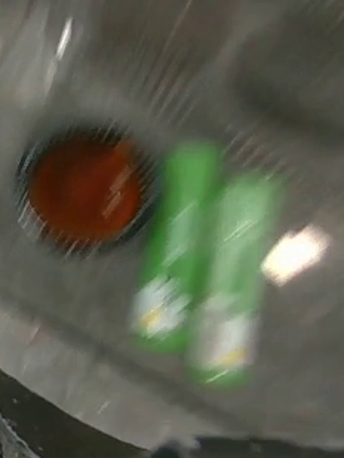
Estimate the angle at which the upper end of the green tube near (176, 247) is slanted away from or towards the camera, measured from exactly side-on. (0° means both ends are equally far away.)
1° away
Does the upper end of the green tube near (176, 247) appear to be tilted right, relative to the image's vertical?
yes
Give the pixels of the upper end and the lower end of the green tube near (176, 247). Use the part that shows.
(196, 142) and (157, 349)
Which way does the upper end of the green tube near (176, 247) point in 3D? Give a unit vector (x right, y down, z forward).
x=0.16, y=-0.99, z=0.04
